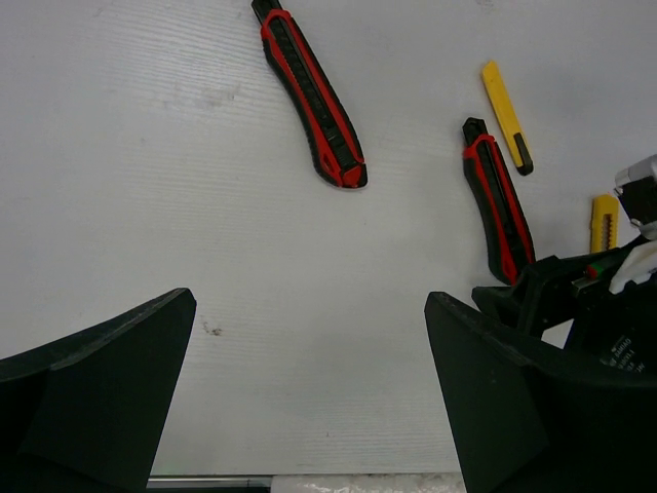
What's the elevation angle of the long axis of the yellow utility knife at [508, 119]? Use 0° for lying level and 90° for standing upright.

1 degree

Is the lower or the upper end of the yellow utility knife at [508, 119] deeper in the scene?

lower

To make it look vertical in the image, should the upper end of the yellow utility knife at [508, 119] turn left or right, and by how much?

turn it 20 degrees right

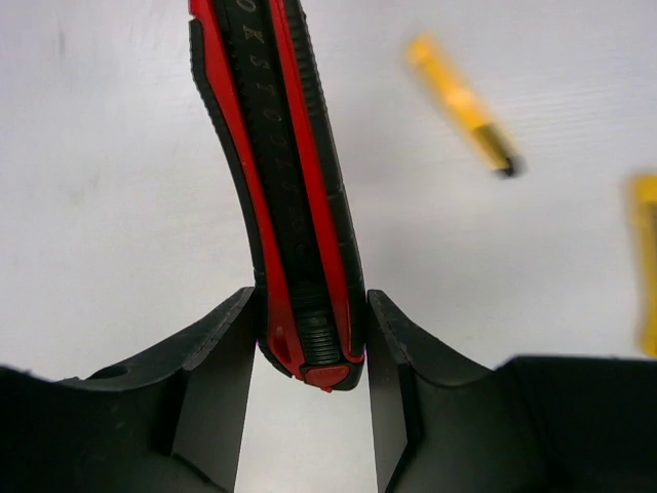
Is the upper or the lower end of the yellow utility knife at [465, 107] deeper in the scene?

lower

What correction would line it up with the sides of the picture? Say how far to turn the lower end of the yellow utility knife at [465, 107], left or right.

turn it 36 degrees left

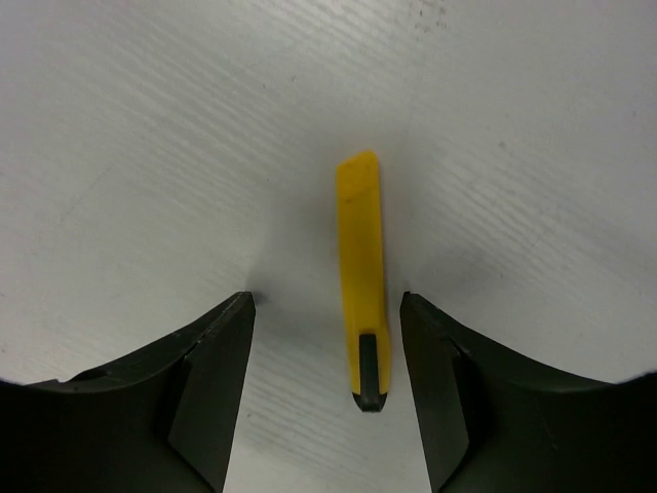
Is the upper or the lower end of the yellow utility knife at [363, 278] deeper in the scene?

lower

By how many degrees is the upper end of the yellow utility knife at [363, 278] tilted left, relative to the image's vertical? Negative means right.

4

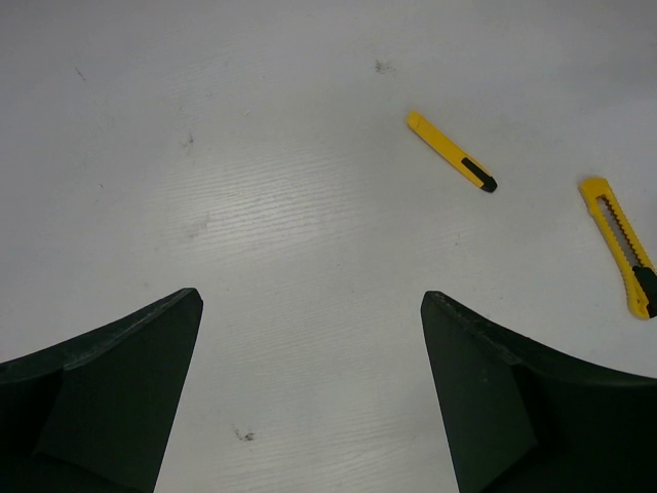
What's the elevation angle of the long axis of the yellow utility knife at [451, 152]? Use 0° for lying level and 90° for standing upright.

1 degree

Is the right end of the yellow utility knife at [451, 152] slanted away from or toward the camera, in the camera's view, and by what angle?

1 degree toward

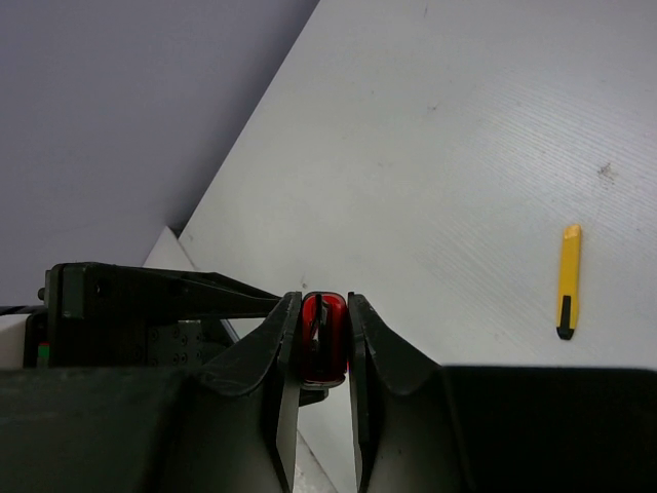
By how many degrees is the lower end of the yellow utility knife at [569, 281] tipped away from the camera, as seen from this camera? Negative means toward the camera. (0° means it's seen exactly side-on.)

-3

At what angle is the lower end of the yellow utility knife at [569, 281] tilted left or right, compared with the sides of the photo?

4 degrees left

